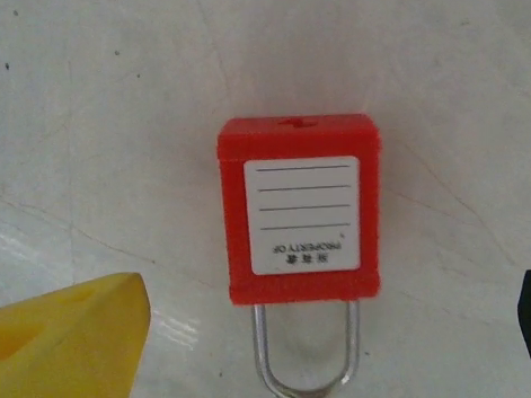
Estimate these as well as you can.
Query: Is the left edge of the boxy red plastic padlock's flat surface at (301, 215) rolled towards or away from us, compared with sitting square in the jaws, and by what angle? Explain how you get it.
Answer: Normal (right, down, forward): (-0.06, 0.37, -0.93)
Line between the fingertips: (0.99, 0.00, -0.15)
Result: 5° towards us.
